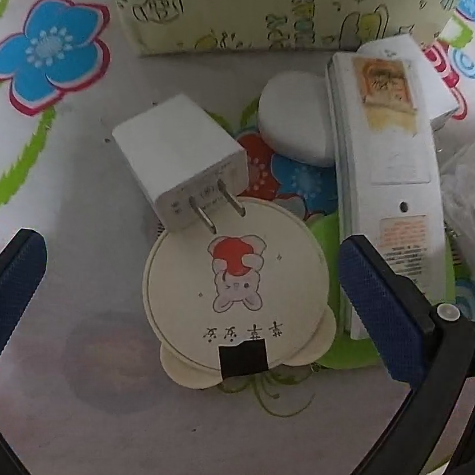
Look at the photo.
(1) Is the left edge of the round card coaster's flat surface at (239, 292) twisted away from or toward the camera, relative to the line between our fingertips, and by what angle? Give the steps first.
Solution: Normal (right, down, forward): [0.03, -0.21, -0.98]
Line between the fingertips: [0.99, -0.02, 0.15]
Result: 7° away from the camera
